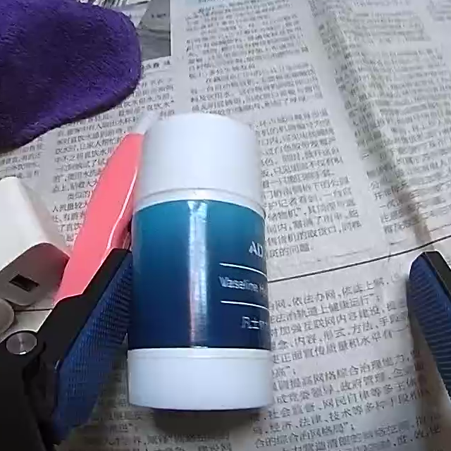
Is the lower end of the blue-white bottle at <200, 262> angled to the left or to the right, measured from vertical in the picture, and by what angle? 2° right
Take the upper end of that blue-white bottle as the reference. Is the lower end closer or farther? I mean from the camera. Closer
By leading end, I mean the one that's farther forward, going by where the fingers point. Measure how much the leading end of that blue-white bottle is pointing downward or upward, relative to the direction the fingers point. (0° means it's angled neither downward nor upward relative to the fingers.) 47° up
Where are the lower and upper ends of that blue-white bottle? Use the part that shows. <207, 409> and <199, 113>
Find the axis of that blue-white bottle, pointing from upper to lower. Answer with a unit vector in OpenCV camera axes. (0.03, 0.95, -0.31)
